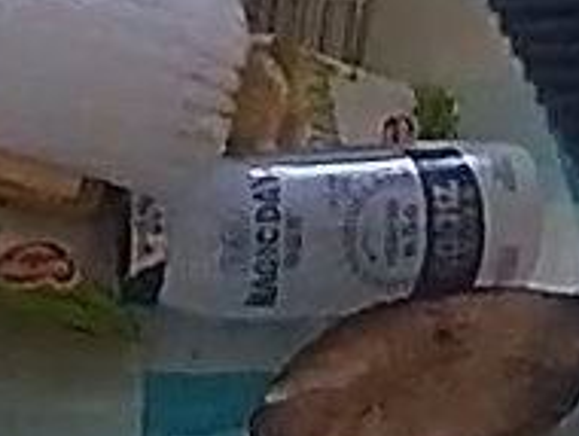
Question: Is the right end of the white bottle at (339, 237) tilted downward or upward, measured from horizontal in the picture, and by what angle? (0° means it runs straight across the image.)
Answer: 7 degrees upward.

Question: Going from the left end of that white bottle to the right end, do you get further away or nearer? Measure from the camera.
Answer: Further away.

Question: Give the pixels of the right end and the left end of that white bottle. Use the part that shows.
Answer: (544, 207) and (133, 257)

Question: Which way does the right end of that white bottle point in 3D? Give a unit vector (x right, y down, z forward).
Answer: [0.99, -0.07, 0.13]

